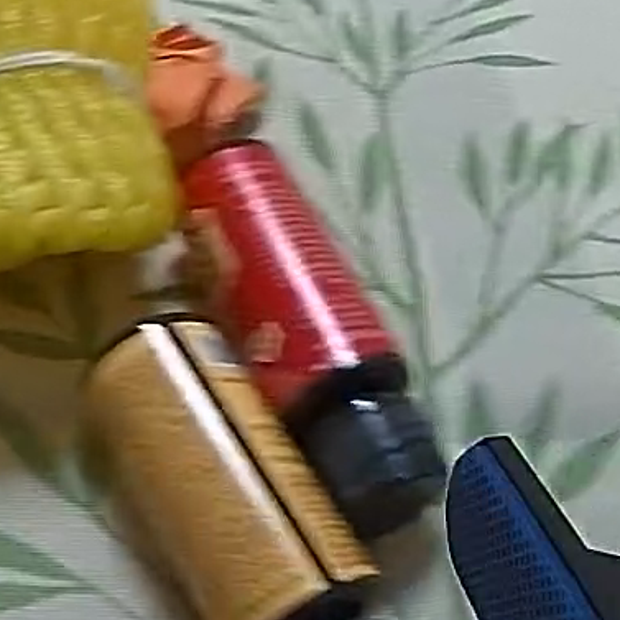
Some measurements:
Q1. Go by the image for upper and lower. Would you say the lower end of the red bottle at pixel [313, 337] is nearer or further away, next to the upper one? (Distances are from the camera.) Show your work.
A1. Ends: lower [411, 520]; upper [211, 154]
Axis, upper to lower (right, down, forward): x=0.44, y=0.78, z=-0.44
Result: nearer

